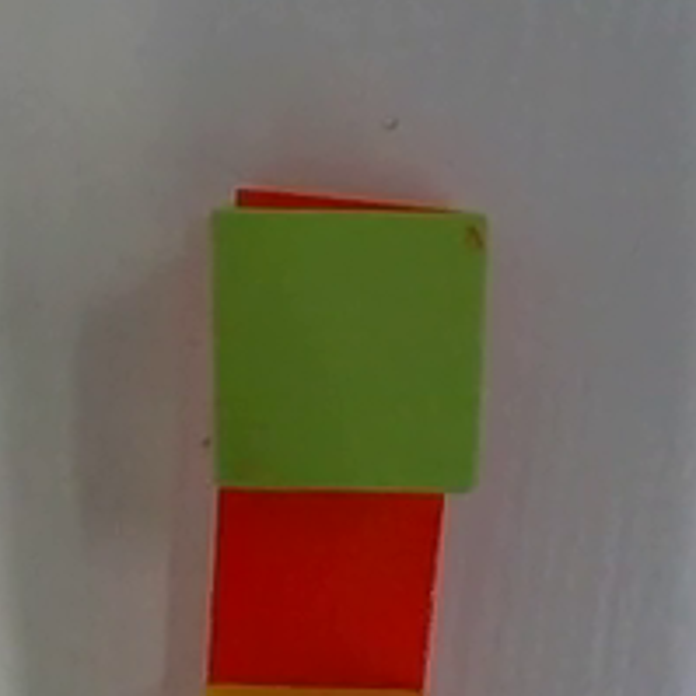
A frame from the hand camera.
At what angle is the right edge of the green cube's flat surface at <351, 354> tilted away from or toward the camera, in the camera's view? 0°.
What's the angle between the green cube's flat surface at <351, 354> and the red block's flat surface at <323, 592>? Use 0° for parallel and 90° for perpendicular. 2°.
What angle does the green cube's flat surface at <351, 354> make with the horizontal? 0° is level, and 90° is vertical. 3°.
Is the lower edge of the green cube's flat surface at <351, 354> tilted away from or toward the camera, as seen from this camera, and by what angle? 6° away.
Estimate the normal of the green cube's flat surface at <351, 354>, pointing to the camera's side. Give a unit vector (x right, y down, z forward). [0.00, 0.10, -0.99]
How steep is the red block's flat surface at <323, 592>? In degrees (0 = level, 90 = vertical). 2°.
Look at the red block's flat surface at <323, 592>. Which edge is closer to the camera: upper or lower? Upper.
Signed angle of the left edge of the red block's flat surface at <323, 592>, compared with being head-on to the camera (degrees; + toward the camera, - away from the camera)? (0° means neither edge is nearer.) -1
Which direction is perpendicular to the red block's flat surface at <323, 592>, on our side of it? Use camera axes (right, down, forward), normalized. [0.00, 0.07, -1.00]
